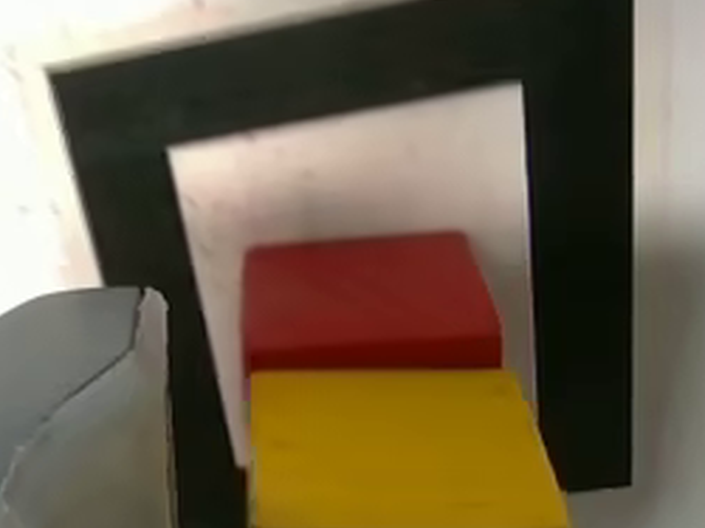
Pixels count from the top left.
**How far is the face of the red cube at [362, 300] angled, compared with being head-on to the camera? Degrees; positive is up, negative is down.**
62

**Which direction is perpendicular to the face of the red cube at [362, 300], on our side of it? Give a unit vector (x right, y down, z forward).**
x=-0.04, y=-0.90, z=-0.44

